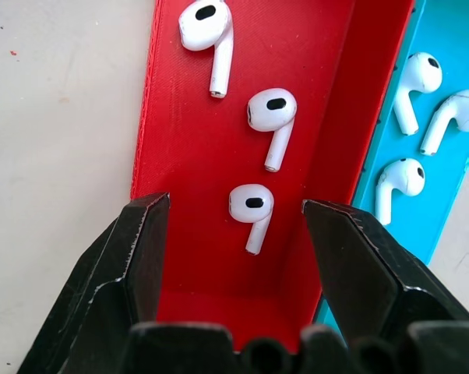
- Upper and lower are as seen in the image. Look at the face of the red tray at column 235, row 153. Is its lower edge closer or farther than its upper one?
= Farther.
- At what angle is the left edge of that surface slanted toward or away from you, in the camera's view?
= Toward by 11°.
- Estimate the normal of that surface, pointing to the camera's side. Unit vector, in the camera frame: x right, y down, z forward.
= (0.18, 0.27, -0.95)
